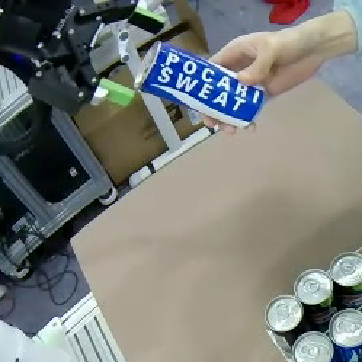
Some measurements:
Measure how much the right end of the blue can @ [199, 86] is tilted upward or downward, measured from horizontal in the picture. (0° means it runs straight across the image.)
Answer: 25° downward.
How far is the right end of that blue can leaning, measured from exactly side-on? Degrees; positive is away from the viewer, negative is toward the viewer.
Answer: 17
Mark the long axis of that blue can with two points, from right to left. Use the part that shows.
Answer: [256, 114] and [142, 60]
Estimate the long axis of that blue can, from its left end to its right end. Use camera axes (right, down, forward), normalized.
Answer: [0.88, 0.34, 0.33]
